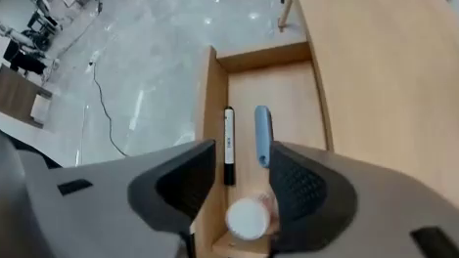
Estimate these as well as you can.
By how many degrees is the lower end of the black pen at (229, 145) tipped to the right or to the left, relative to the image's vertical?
0 deg
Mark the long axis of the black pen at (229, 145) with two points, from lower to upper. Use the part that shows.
(229, 186) and (229, 107)
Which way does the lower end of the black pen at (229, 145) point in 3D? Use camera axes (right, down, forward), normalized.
x=0.00, y=1.00, z=-0.06
